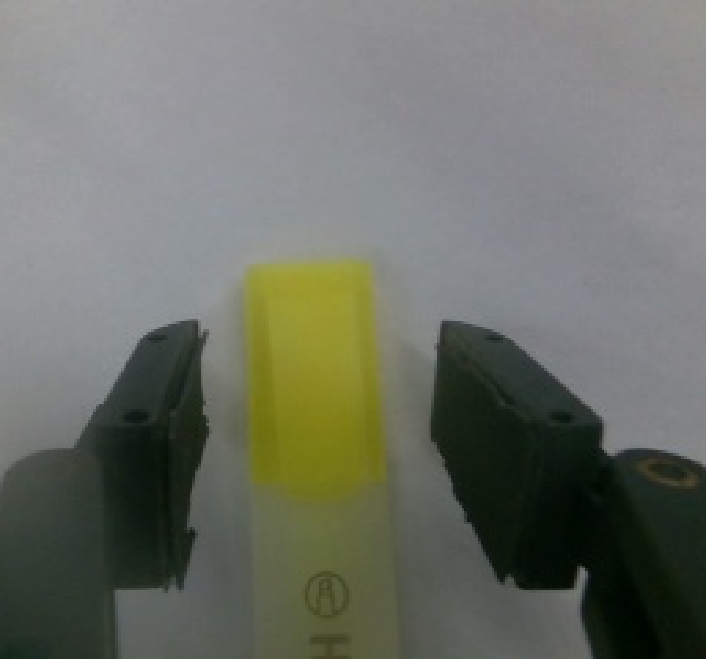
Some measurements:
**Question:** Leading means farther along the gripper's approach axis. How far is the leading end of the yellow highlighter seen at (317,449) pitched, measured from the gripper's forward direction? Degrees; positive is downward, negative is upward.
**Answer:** -73

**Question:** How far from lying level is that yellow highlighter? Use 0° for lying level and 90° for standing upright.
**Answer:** 9°

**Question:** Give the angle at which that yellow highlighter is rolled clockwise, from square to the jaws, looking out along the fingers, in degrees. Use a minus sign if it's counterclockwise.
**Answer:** -1

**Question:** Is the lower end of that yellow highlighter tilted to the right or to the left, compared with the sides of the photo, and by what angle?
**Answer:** 0°

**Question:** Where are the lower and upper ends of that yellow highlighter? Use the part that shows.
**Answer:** (318,658) and (315,263)

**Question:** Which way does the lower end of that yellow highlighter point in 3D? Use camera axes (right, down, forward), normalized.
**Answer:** (0.01, 1.00, 0.02)

